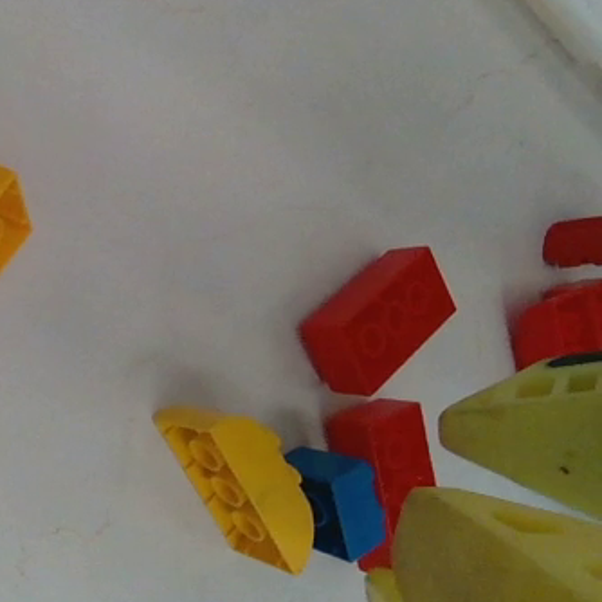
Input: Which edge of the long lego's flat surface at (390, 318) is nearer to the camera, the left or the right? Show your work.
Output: Normal (right, down, forward): x=0.71, y=-0.03, z=-0.71
Result: Left
